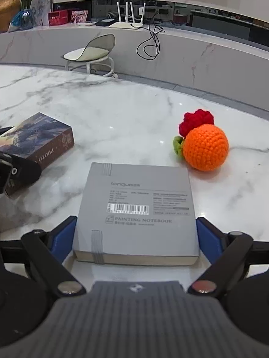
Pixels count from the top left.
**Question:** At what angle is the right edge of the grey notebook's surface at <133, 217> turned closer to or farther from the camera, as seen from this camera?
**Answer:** 1° farther from the camera

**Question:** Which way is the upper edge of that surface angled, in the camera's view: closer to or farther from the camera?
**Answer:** Farther from the camera

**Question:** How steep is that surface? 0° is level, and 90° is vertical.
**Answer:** 1°

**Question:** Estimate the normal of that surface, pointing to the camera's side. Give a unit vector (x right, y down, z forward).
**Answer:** x=0.01, y=-0.66, z=-0.75

